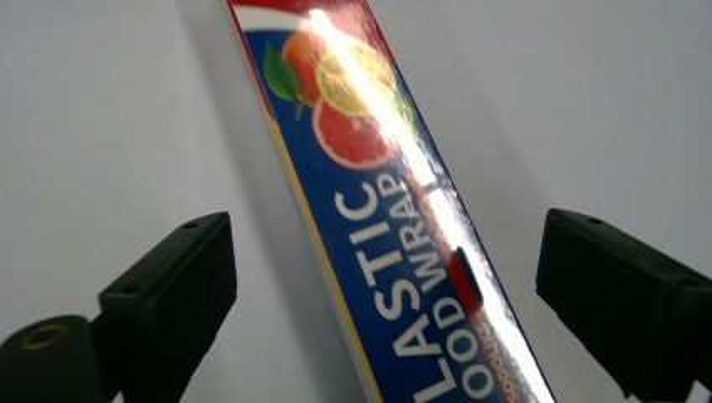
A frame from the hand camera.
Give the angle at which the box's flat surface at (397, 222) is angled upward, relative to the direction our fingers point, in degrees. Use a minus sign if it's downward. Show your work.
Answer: Normal (right, down, forward): (0.09, -0.23, -0.97)
Fingers: (-0.01, -0.31, 0.95)
Result: 31
